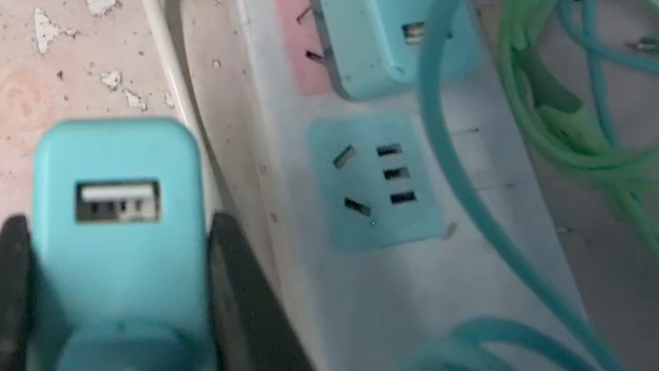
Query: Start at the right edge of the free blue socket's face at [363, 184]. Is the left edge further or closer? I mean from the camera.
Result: closer
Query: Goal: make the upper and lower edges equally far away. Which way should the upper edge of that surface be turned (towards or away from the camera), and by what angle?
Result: 0 degrees
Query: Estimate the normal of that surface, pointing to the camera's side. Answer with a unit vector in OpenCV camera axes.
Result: [0.28, 0.00, -0.96]
